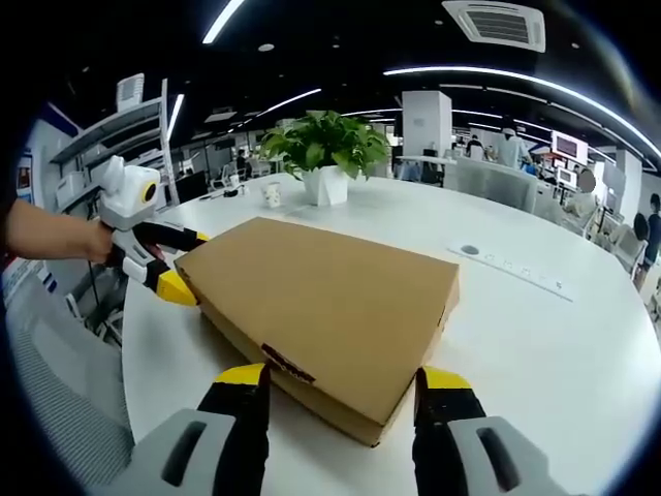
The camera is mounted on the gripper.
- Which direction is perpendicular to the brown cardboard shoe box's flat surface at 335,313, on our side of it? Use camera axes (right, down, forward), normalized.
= [-0.11, -0.88, -0.46]
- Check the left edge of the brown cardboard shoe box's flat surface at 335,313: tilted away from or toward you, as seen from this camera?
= away
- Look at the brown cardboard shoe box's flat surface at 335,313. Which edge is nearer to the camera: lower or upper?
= lower
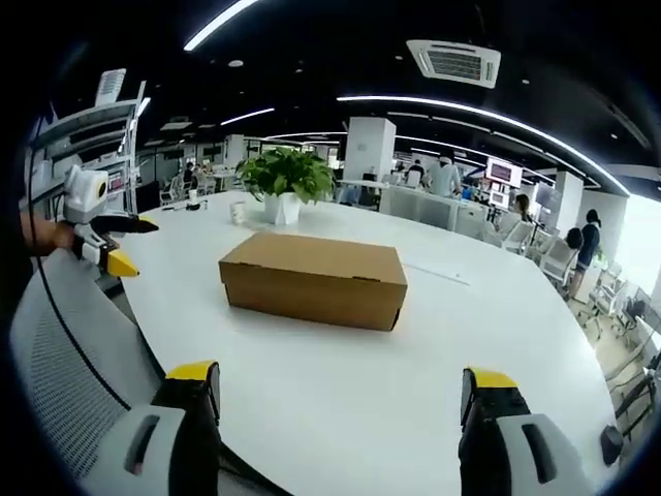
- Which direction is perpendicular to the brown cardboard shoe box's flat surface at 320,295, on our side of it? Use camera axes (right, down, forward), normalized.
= [-0.15, 0.37, -0.92]
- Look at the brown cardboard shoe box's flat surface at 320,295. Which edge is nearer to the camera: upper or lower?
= upper
